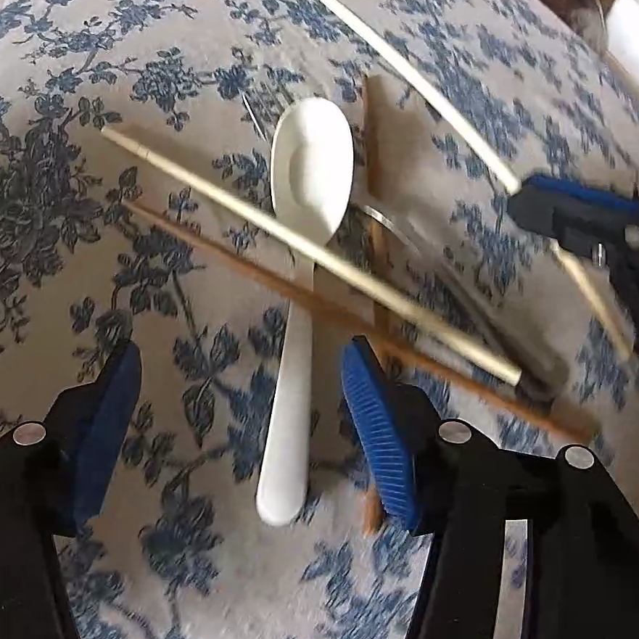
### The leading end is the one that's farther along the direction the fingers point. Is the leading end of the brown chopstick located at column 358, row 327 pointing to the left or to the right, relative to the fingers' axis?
To the left

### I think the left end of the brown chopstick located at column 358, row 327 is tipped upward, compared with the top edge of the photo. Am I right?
Yes

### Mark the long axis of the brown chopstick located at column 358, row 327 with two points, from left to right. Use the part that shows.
column 127, row 201 and column 587, row 443

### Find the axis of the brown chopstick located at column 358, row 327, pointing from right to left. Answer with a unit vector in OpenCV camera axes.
x=-0.88, y=-0.47, z=-0.03

